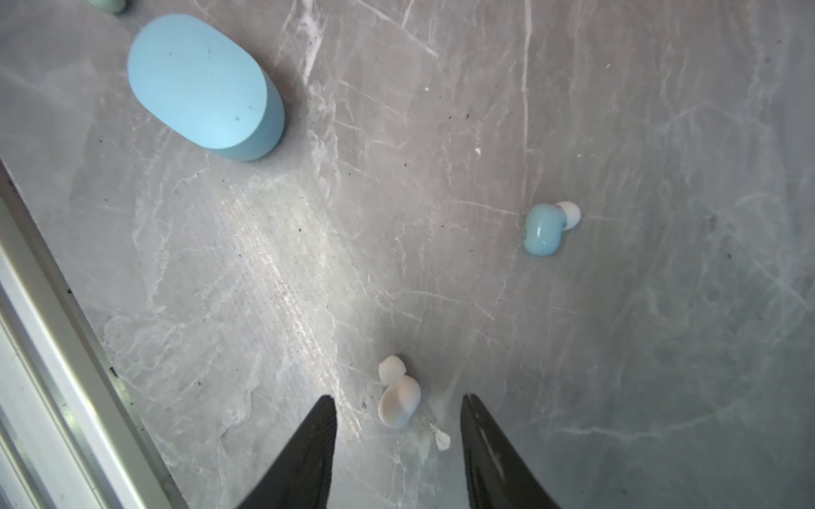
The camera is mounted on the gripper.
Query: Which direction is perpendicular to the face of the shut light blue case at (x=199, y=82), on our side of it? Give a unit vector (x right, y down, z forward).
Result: (0.04, 0.04, -1.00)
